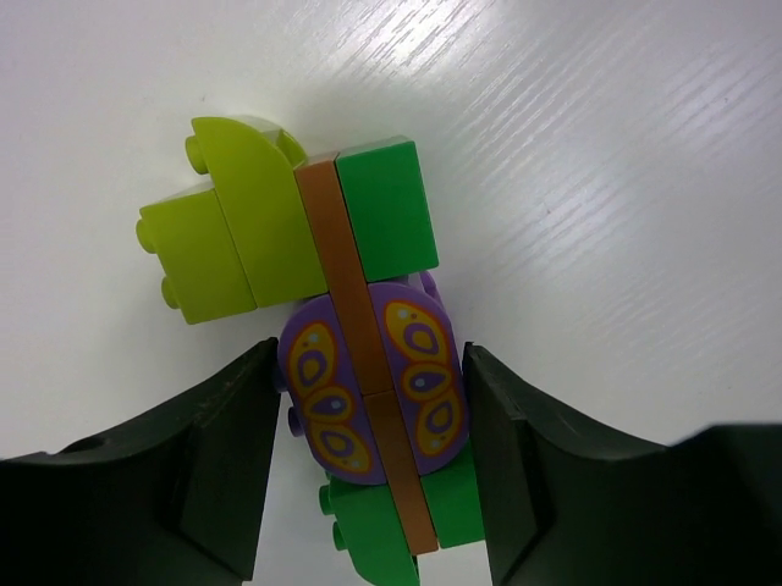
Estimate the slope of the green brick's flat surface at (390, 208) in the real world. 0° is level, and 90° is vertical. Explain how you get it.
Normal (right, down, forward): [0.09, 0.30, -0.95]
Up: [0.02, 0.35, -0.94]
Result: 5°
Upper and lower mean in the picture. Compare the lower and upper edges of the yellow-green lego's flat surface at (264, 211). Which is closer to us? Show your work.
Normal (right, down, forward): [0.05, 0.31, -0.95]
Result: the upper edge
